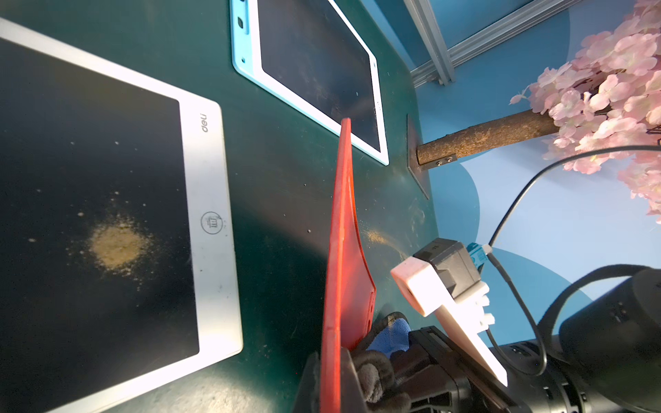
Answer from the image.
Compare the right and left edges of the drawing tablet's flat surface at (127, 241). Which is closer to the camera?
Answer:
The left edge.
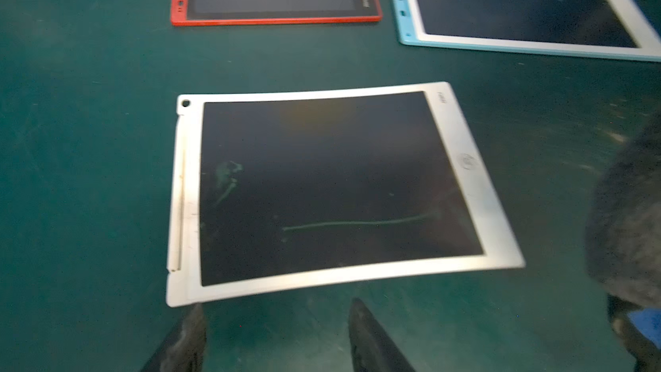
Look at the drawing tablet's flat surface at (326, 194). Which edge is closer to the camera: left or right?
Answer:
The left edge.
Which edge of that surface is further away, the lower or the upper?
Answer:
The upper edge.
